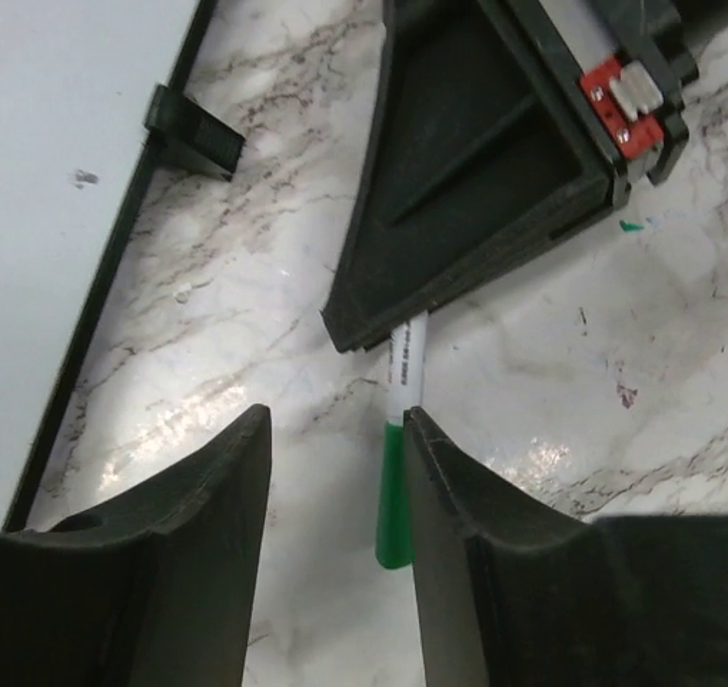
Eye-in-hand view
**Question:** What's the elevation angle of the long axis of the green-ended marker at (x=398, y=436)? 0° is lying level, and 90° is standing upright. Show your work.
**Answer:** Ends: lower (x=385, y=568); upper (x=409, y=311)
Axis, upper to lower (right, down, forward): (-0.08, 0.99, 0.10)
Up: (0.07, -0.13, -0.99)
Result: 13°

